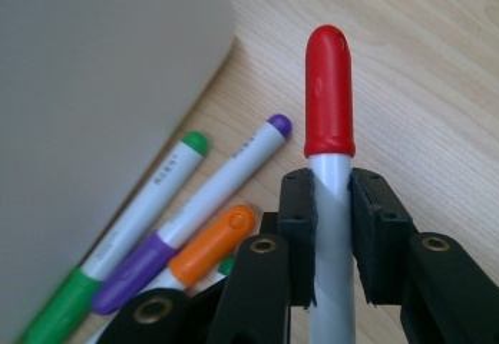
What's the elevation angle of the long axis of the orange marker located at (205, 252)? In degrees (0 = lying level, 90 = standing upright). 0°
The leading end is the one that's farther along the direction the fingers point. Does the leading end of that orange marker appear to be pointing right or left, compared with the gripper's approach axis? right
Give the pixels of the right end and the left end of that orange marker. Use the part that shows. (252, 211) and (152, 299)
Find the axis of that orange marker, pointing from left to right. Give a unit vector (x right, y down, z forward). [0.76, -0.65, 0.00]
